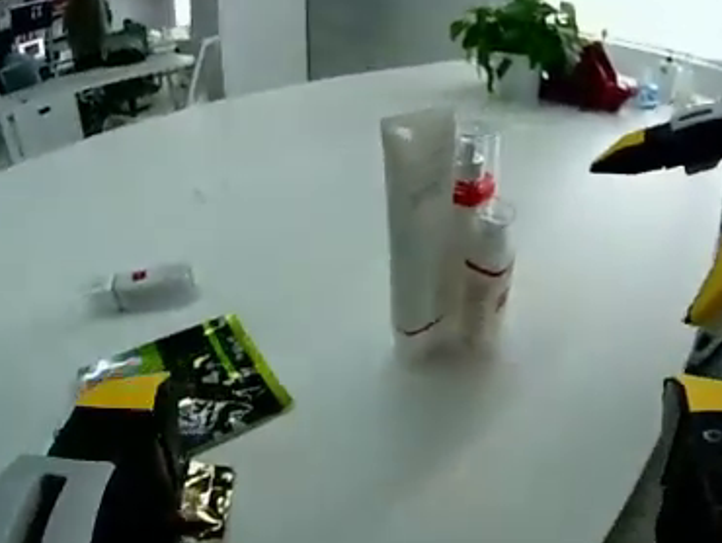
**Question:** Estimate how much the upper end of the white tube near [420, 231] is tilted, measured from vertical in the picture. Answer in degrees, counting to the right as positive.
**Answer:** 0

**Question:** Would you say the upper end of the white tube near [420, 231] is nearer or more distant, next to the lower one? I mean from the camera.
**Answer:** Nearer.

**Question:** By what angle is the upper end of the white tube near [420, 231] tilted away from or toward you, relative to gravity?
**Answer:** 1 degree away from me.

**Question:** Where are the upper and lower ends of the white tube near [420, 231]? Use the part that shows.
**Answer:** [419, 110] and [420, 352]

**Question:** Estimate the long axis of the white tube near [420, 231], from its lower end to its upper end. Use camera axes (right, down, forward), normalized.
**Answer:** x=-0.08, y=-0.81, z=-0.58

